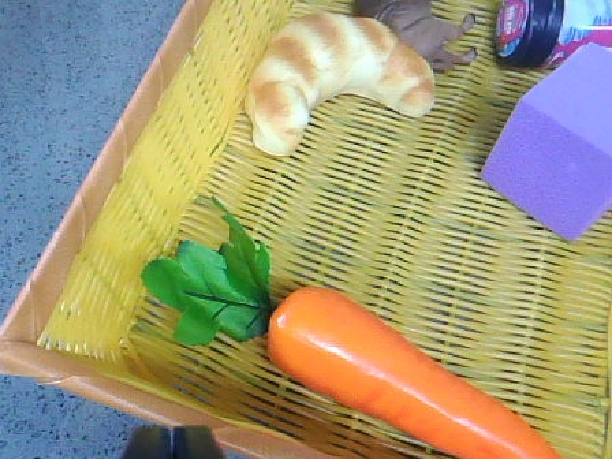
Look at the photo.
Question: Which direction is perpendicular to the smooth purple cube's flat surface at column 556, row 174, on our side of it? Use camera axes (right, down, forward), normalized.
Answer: [-0.67, 0.53, -0.52]

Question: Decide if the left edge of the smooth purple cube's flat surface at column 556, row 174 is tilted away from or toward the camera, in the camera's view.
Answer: away from the camera

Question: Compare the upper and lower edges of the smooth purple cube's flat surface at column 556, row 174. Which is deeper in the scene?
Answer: the lower edge

